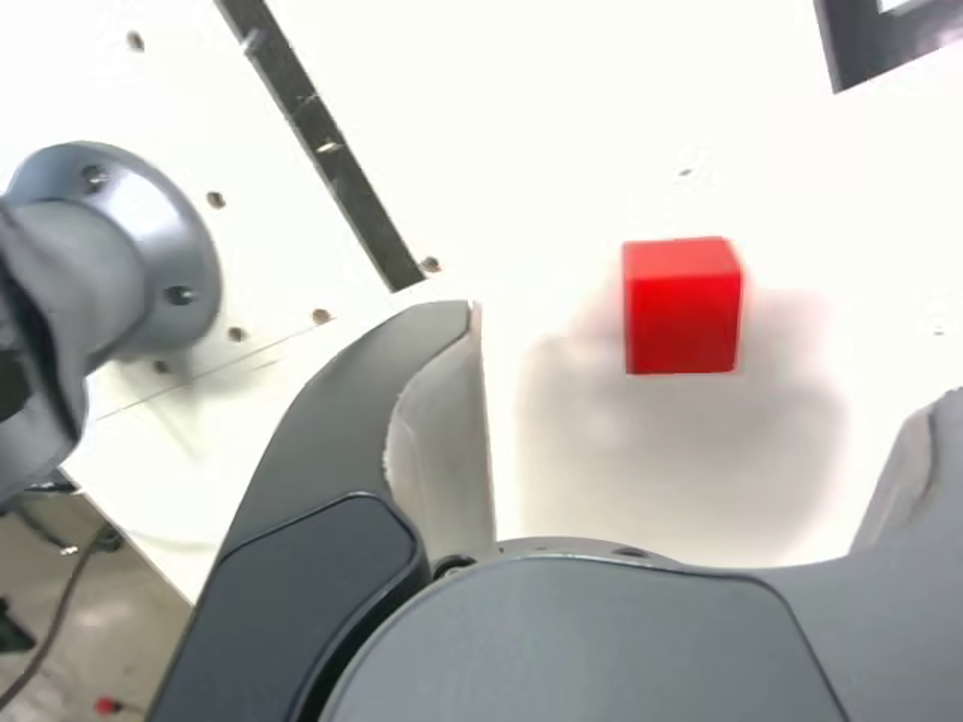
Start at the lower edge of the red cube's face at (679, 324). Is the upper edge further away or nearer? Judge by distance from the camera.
Nearer
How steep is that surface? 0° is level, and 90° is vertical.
2 degrees
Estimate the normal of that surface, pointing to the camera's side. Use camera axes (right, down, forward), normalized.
(-0.15, 0.48, -0.86)
